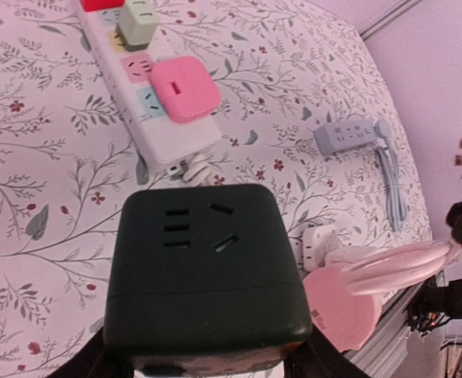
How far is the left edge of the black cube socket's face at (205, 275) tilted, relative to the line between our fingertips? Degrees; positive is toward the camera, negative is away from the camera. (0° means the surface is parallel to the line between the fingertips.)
0
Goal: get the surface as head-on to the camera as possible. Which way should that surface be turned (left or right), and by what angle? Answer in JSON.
{"turn": "none", "degrees": 0}
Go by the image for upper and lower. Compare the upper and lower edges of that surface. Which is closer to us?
lower
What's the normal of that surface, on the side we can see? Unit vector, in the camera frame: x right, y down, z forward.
(0.06, -0.72, -0.69)
